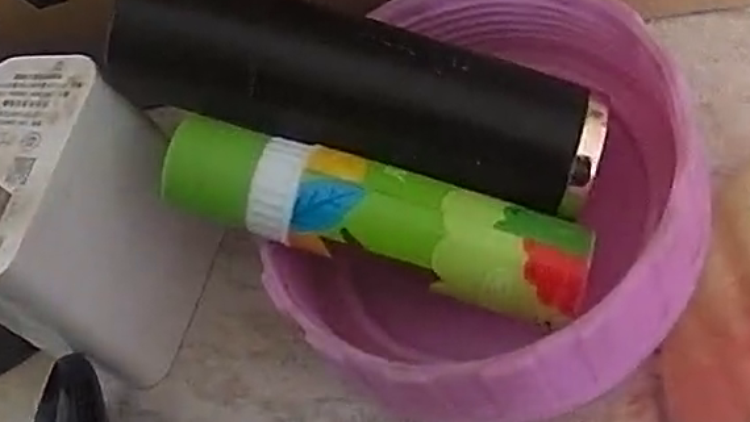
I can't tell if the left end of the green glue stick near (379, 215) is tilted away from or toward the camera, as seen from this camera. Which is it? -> away
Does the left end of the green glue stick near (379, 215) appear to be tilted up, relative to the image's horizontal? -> yes
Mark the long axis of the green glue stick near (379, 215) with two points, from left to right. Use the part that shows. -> (167, 152) and (588, 284)
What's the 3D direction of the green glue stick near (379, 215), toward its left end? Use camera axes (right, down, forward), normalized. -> [-0.94, -0.29, 0.16]
